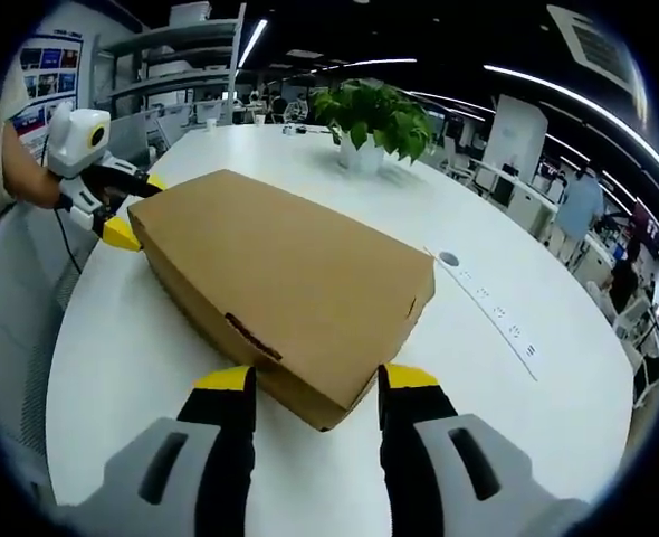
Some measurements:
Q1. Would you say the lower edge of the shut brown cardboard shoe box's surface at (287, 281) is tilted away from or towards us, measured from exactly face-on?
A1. Towards.

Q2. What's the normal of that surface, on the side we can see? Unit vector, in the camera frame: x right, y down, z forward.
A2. (0.13, -0.75, -0.65)

